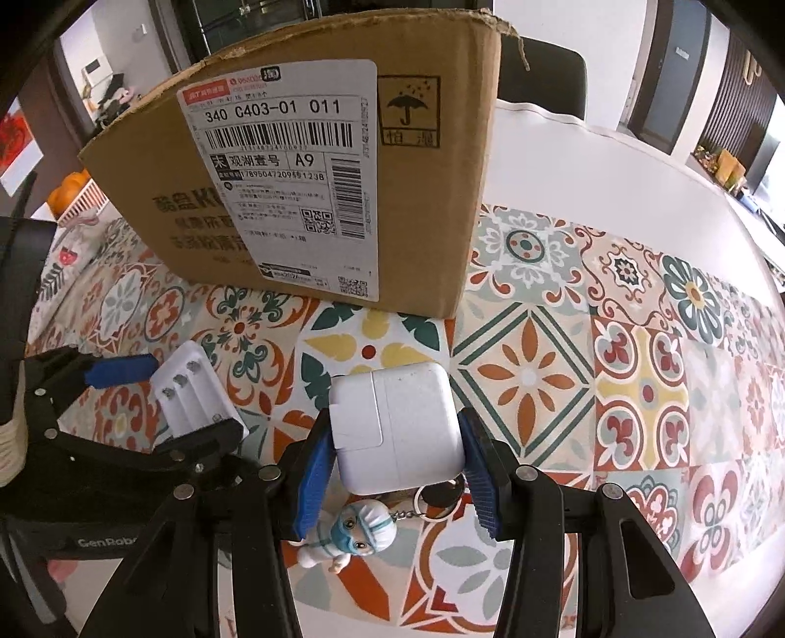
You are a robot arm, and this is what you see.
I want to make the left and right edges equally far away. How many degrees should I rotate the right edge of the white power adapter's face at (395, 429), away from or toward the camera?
0 degrees
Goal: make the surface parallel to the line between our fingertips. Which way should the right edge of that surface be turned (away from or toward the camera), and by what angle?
0 degrees
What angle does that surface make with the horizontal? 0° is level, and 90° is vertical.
7 degrees
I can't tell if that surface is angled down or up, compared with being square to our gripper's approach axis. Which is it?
up
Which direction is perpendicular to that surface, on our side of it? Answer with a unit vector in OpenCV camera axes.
x=0.00, y=-0.41, z=-0.91
